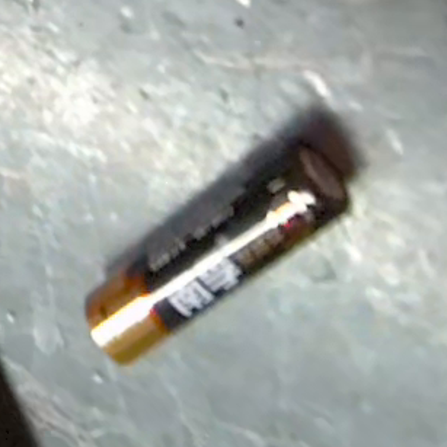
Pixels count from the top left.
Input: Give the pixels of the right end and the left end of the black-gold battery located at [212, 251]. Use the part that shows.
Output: [334, 163] and [92, 337]
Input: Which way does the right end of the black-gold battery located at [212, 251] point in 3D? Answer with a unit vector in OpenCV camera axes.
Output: x=0.71, y=-0.52, z=-0.48
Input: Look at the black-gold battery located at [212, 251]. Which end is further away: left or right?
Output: Left
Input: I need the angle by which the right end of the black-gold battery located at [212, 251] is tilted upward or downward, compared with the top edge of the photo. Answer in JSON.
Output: {"direction": "up", "degrees": 36}
